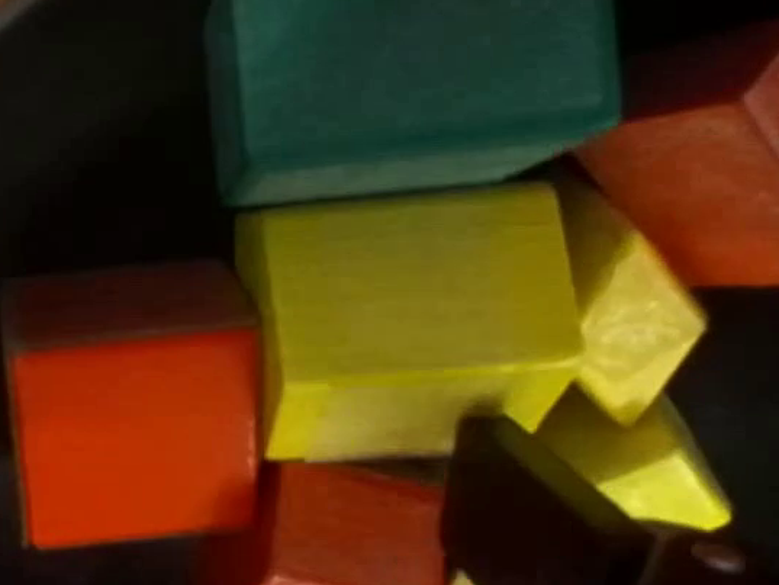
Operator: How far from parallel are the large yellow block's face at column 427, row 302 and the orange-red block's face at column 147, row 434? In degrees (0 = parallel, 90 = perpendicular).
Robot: 36°.
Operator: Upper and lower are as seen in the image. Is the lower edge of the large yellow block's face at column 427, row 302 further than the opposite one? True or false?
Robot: False.
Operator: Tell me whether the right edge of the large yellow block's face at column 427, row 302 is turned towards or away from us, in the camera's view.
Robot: Away.
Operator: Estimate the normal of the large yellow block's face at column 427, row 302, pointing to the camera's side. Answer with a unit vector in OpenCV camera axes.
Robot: [0.27, -0.18, -0.95]
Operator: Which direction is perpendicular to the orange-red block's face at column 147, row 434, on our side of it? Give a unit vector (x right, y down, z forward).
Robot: [0.39, 0.41, -0.82]
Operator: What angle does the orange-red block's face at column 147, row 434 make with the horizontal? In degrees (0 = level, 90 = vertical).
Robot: 7°.
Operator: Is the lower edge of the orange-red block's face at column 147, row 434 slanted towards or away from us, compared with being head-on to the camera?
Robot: Away.
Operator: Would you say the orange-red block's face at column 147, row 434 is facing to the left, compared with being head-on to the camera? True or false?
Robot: False.
